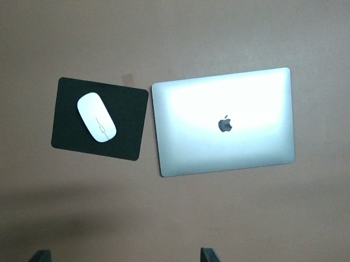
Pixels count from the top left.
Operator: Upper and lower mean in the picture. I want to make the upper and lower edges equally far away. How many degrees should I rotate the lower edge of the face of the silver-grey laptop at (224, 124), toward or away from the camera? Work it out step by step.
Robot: Normal (right, down, forward): x=0.09, y=0.00, z=-1.00
Result: turn it away from the camera by 1 deg
